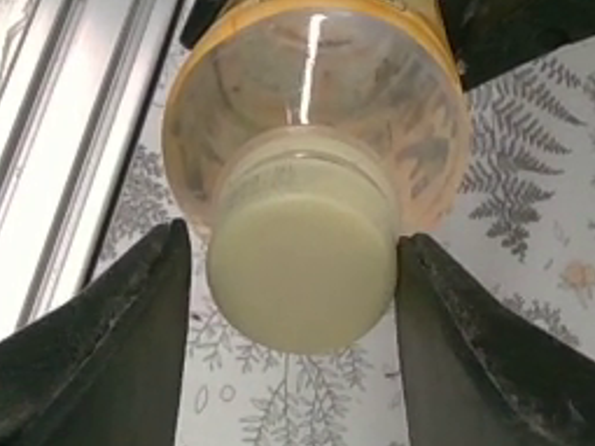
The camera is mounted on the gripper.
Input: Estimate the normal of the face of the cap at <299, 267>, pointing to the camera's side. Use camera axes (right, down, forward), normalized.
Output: [-0.04, 0.42, -0.90]
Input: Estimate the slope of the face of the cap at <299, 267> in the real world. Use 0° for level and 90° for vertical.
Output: 41°.
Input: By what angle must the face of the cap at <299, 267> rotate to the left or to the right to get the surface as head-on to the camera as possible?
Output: Turn it right by 2°.
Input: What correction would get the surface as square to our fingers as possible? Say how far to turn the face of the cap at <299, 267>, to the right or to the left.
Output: Turn it right by 2°.
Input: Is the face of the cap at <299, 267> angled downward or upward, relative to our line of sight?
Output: Down.
